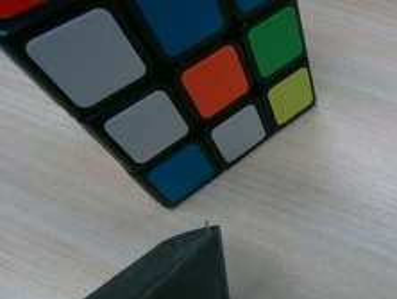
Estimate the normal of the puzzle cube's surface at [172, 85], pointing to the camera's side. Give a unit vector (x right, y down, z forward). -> x=0.51, y=0.51, z=-0.69
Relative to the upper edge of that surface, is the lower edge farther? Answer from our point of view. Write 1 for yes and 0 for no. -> 1
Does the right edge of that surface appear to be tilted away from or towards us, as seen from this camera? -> Away
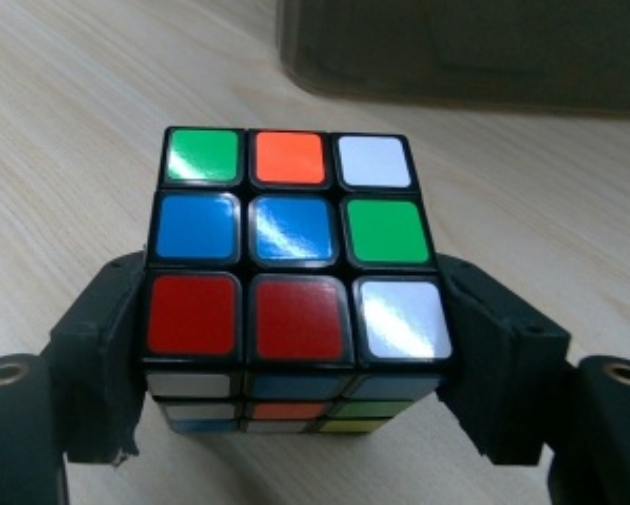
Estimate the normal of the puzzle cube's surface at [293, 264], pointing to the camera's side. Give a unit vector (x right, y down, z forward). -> x=0.15, y=-0.52, z=-0.84
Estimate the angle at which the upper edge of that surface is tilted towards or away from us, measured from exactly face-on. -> Away by 30 degrees
